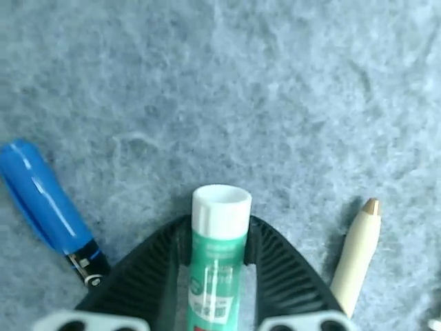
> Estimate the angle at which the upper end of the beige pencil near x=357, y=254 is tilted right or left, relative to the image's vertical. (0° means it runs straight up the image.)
19° right
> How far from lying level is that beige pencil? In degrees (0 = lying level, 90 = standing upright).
0°
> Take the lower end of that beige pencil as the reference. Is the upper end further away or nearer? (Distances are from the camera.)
nearer
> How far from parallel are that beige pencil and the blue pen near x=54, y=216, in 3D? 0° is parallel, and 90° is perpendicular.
38°
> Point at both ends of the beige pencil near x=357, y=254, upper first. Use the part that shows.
x=376, y=198 and x=337, y=311
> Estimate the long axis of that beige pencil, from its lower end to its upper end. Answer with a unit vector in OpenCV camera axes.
(0.19, -0.95, -0.26)
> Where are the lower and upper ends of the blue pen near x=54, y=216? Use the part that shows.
x=101, y=282 and x=4, y=145
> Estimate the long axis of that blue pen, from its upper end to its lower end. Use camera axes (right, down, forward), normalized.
(0.45, 0.86, 0.25)
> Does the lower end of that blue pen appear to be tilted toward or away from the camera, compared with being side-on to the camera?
away
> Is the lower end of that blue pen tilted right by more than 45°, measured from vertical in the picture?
no
